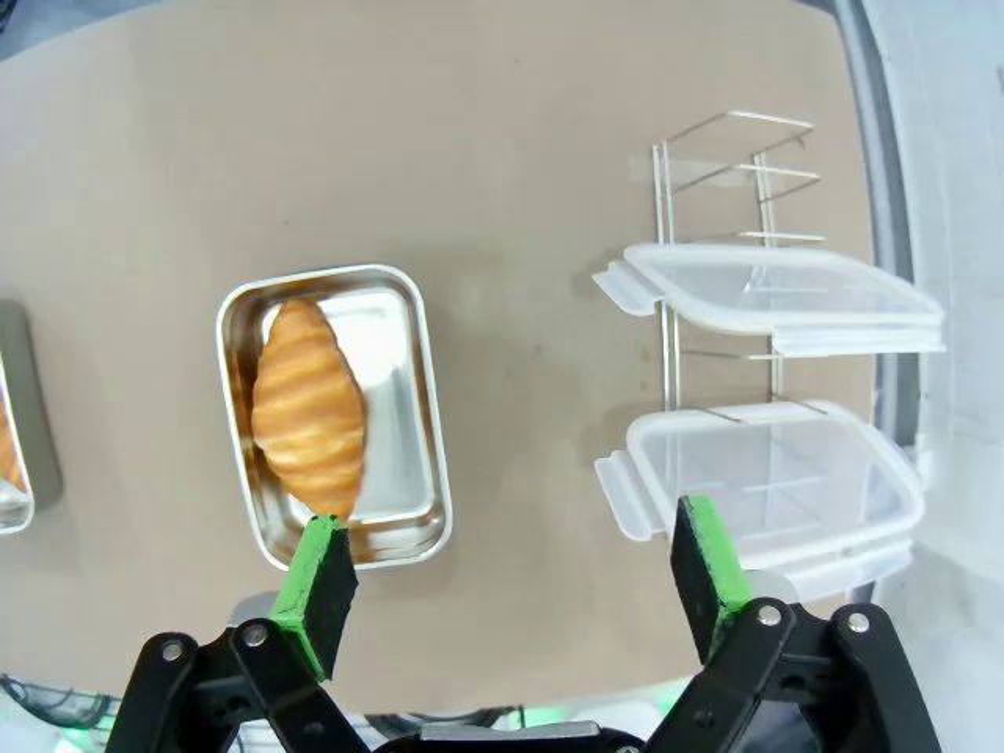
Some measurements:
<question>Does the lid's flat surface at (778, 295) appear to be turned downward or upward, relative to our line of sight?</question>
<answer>up</answer>
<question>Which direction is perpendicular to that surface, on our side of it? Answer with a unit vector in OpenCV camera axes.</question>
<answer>(-0.01, -0.91, -0.41)</answer>
